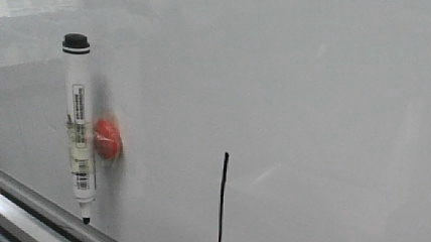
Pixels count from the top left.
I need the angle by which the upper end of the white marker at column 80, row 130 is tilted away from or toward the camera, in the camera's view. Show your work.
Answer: Ends: upper column 75, row 34; lower column 85, row 223
Axis, lower to upper (right, down, forward): (0.08, -0.91, -0.42)
Result: 27° toward
